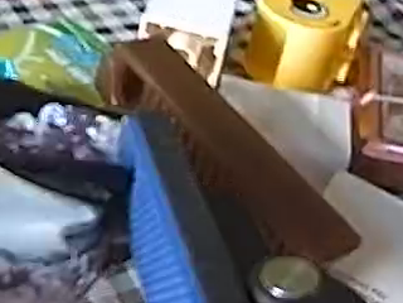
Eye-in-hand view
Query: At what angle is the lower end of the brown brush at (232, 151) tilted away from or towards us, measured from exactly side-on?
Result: 36° towards
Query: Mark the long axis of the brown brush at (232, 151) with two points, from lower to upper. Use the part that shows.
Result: (342, 262) and (121, 39)
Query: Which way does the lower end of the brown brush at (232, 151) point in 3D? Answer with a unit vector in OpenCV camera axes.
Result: [0.56, 0.58, -0.59]
